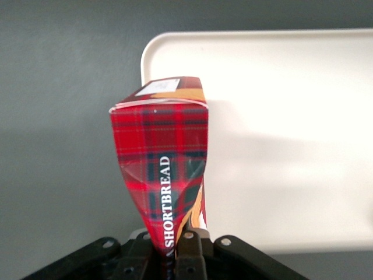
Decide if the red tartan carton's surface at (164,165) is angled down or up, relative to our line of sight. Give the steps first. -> Normal (right, down, forward): [0.01, 0.19, -0.98]
Result: Down
